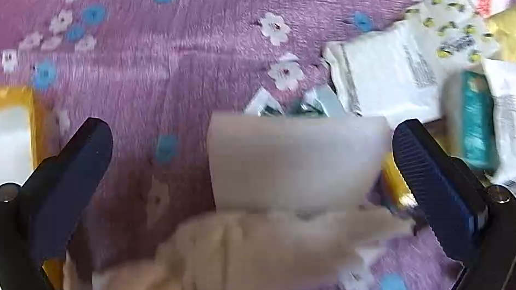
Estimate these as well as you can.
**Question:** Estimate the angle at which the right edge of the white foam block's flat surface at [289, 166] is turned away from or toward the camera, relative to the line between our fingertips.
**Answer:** 1 degree away.

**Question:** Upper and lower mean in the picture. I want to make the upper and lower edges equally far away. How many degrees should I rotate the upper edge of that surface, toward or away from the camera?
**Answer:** Turn it 39 degrees away from the camera.

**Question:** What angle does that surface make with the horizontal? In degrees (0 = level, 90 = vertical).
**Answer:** 59 degrees.

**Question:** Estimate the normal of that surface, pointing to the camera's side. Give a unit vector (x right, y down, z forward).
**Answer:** x=0.04, y=0.57, z=-0.82

